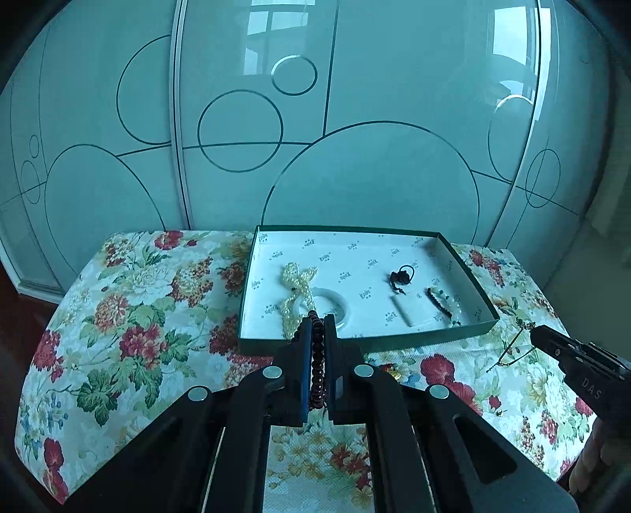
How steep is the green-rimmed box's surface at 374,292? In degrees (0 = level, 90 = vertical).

0 deg

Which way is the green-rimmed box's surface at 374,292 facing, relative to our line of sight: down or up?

Up

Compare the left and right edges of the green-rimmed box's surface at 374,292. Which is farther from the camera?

The right edge

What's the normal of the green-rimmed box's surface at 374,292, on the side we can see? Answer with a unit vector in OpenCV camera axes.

(0.08, -0.79, -0.61)

